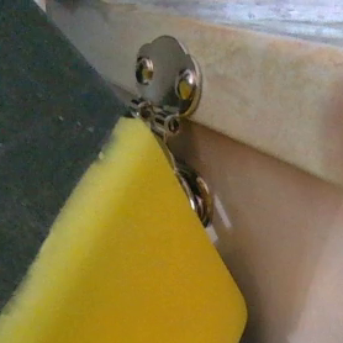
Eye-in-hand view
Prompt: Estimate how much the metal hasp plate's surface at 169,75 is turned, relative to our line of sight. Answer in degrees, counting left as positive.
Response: 57

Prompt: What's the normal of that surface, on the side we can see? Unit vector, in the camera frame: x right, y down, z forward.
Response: x=-0.84, y=0.04, z=-0.54

